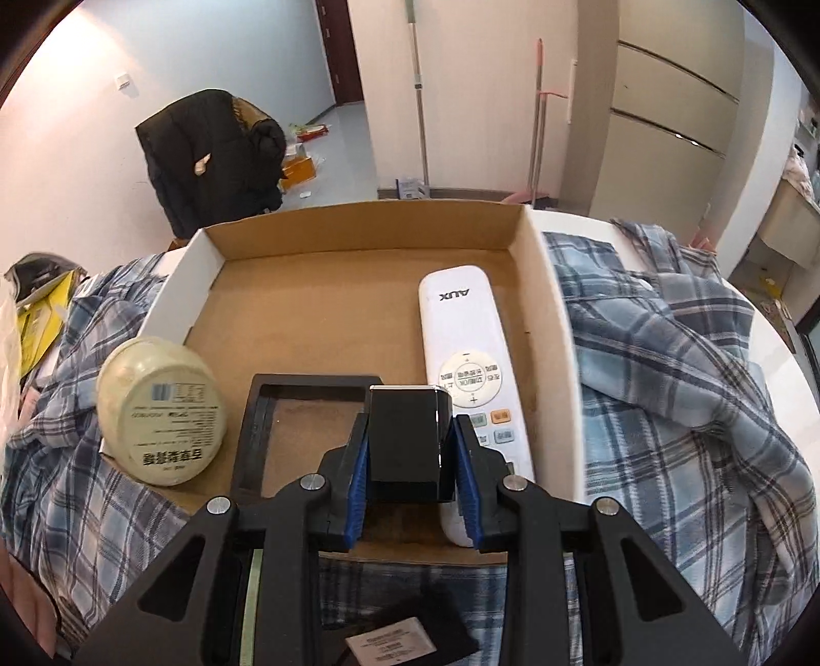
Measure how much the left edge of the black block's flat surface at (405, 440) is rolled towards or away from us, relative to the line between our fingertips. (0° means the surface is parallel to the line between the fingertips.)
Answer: 0°
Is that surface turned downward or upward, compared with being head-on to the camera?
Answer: up
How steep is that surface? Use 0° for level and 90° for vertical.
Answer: 5°
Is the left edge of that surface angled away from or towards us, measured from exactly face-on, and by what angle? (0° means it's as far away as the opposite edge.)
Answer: away by 1°
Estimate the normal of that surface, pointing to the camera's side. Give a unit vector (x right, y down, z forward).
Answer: (0.00, -0.60, -0.80)
